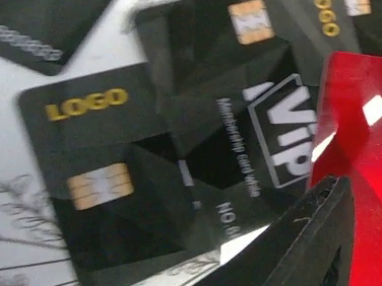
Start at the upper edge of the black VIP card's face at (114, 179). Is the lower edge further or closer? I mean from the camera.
Further

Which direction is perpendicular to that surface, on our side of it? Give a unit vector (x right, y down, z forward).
x=-0.06, y=0.20, z=-0.98

